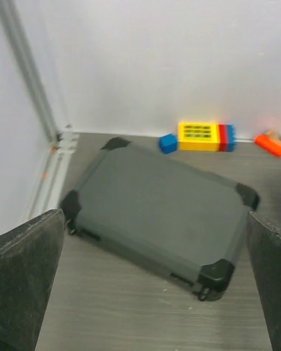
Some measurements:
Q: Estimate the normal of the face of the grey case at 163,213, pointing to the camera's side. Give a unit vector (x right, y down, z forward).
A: x=-0.06, y=-0.57, z=-0.82
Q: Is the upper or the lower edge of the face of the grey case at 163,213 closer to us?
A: the lower edge
